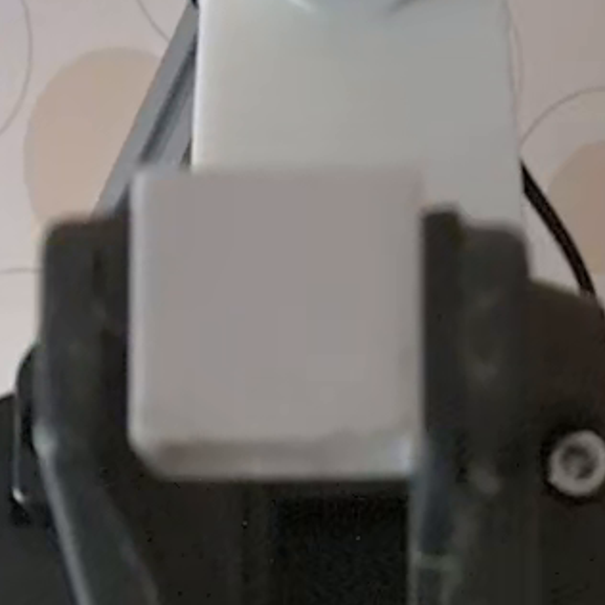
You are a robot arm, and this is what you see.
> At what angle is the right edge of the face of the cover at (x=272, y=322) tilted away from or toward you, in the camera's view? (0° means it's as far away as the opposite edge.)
toward me by 5°
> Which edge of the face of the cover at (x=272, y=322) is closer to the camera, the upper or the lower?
the lower edge
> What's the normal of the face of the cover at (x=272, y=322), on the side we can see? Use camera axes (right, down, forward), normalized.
(-0.06, -0.34, -0.94)
